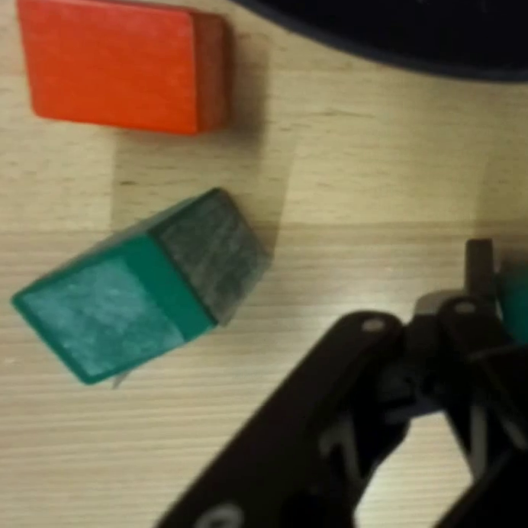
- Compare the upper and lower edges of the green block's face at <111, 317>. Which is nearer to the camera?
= the upper edge
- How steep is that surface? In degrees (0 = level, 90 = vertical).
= 1°
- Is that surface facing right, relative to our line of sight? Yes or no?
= no
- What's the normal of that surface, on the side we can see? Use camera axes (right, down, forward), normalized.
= x=-0.27, y=0.37, z=-0.89
